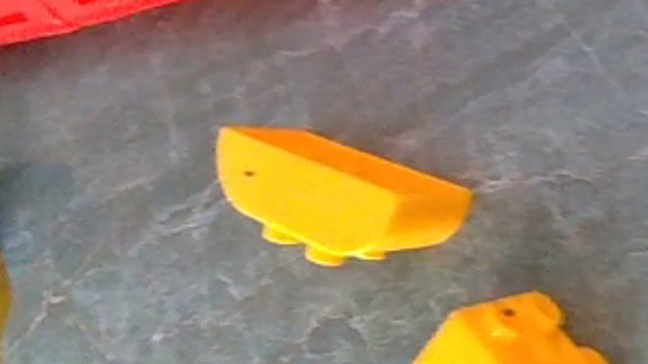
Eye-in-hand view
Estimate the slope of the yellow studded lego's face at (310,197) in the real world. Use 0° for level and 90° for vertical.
2 degrees.
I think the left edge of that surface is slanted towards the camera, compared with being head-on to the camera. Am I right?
Nope.
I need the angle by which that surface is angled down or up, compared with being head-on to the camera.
1 degree up.
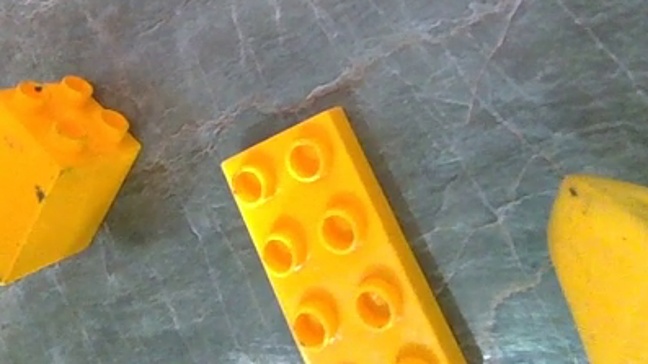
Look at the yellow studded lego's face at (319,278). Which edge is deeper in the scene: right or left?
Left.
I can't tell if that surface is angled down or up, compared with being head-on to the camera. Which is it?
Down.
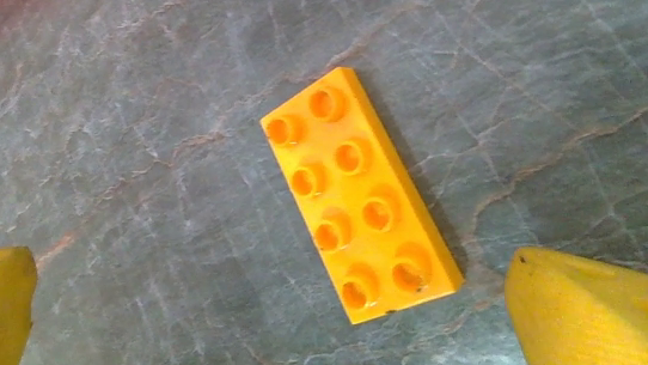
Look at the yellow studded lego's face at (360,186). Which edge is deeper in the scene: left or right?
Left.
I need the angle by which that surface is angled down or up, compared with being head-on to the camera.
10 degrees down.
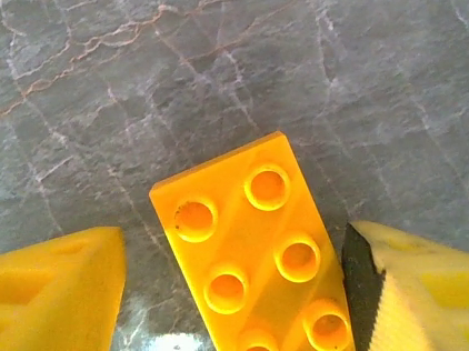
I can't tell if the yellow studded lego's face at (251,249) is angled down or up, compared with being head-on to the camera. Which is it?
Down.
